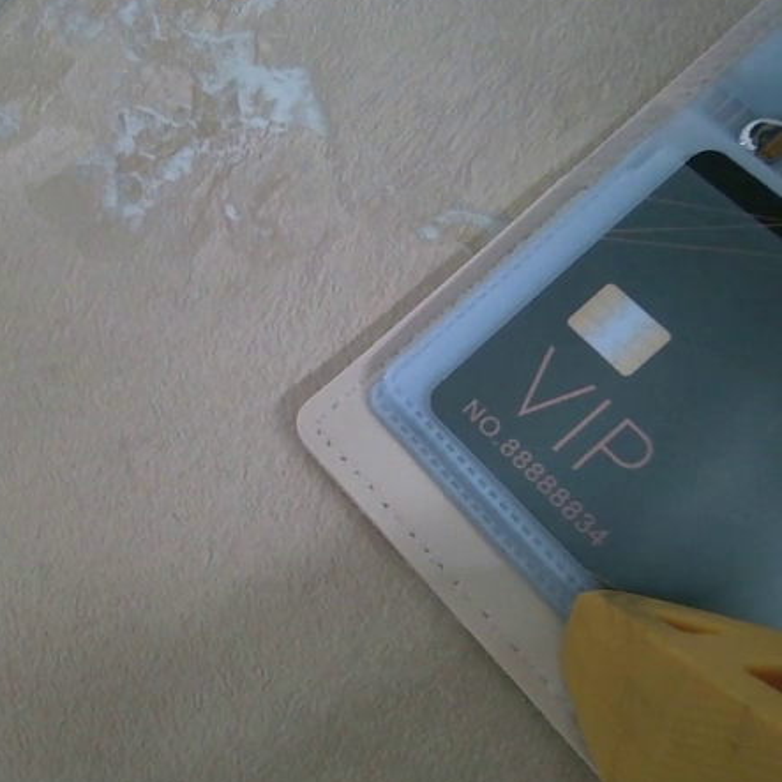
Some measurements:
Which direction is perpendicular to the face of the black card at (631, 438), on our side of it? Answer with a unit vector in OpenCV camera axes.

[0.01, -0.10, -1.00]

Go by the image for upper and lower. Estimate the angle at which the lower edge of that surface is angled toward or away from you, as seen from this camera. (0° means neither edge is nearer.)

Toward by 2 degrees.

